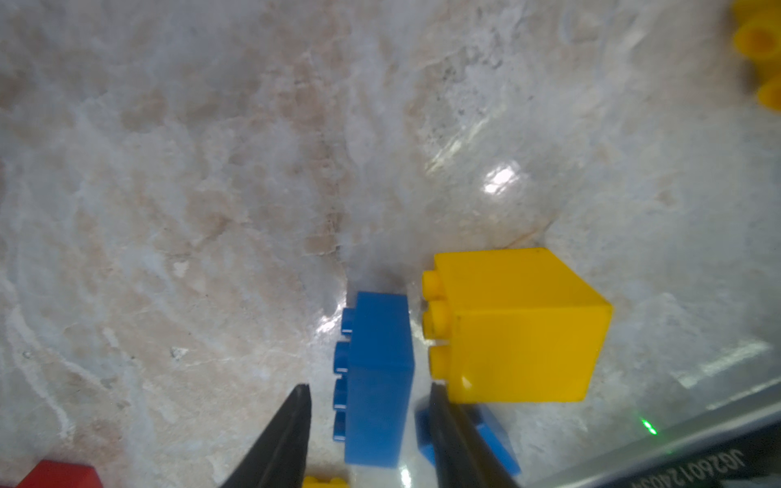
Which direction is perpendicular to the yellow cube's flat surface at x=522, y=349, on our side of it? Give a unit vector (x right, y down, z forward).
x=0.05, y=0.35, z=-0.93
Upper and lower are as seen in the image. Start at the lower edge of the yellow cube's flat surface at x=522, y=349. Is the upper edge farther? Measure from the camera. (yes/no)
No.
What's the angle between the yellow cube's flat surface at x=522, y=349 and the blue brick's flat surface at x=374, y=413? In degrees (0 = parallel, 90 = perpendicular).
4 degrees.
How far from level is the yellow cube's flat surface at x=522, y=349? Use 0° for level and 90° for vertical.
5 degrees.
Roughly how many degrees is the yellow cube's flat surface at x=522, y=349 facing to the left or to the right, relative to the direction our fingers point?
To the left by 1 degree.
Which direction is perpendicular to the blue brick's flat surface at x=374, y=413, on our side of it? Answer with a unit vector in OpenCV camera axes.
x=0.01, y=0.42, z=-0.91
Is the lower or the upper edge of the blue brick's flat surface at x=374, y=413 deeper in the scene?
The lower edge.
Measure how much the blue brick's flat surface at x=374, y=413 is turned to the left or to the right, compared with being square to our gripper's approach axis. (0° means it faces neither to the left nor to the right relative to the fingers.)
To the left by 4 degrees.
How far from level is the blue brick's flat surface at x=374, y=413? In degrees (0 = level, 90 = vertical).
1 degree.
